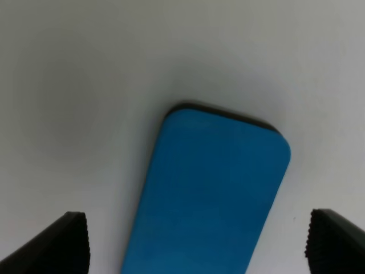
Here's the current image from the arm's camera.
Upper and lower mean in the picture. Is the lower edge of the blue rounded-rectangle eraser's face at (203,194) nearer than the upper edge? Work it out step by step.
Normal (right, down, forward): [-0.02, 0.31, -0.95]
Result: No.
